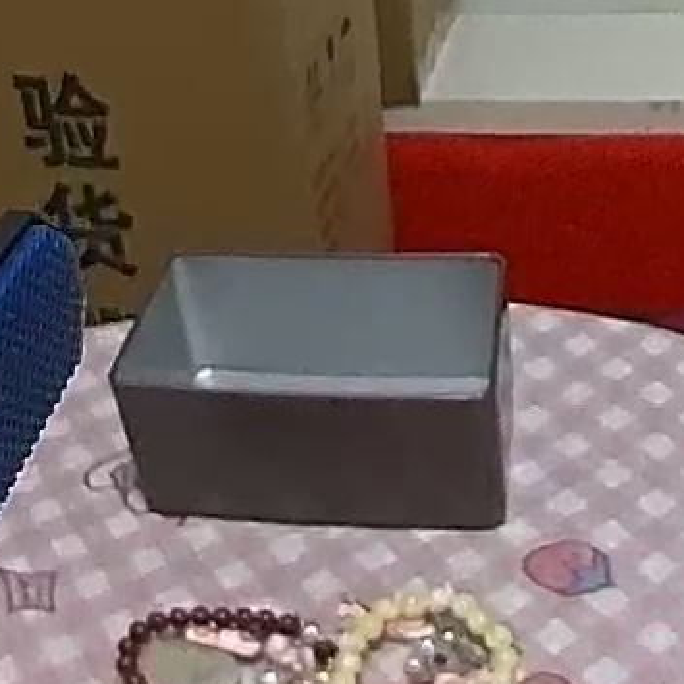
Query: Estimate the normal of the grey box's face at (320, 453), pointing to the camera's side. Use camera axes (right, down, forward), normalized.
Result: (-0.16, 0.59, -0.79)
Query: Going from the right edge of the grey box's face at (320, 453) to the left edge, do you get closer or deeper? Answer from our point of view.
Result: Deeper.
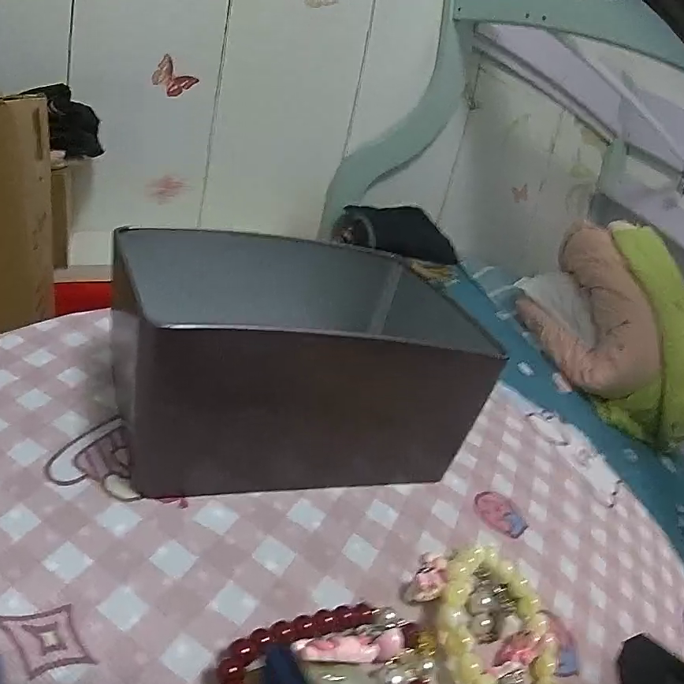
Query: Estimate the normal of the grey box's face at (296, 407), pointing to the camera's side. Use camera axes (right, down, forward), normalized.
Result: (0.42, 0.52, -0.74)
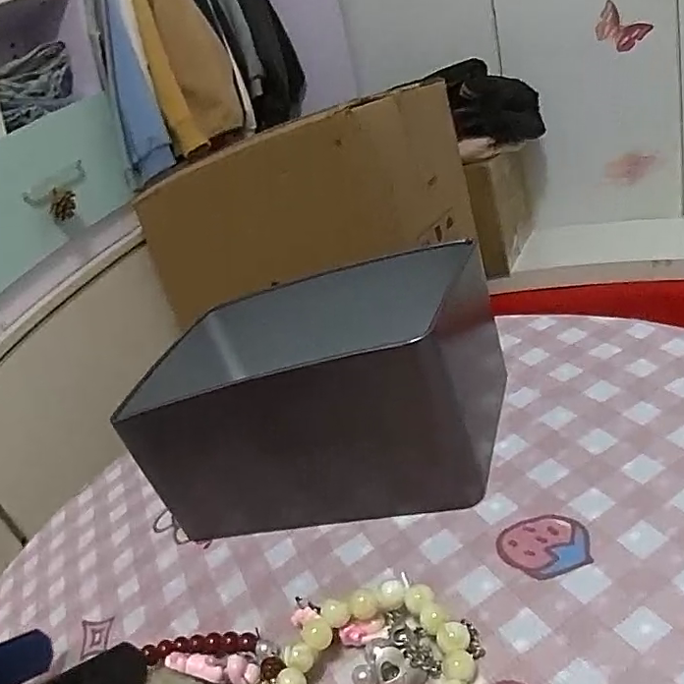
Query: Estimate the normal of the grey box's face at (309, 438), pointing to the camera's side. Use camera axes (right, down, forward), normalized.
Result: (-0.30, 0.49, -0.82)
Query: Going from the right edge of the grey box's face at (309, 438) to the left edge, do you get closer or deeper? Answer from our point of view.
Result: Deeper.
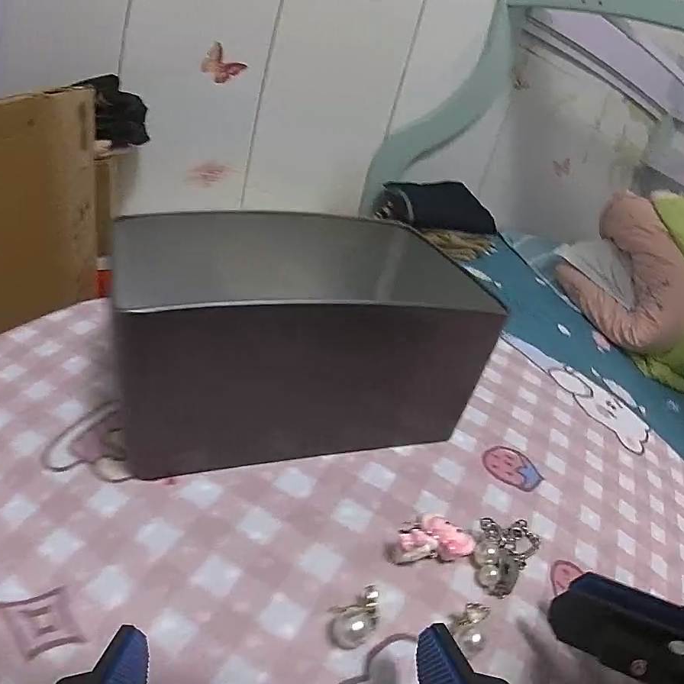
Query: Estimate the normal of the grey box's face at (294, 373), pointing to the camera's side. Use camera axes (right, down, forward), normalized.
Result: (0.37, 0.55, -0.75)
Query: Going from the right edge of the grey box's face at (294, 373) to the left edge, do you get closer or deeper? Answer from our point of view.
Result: Closer.
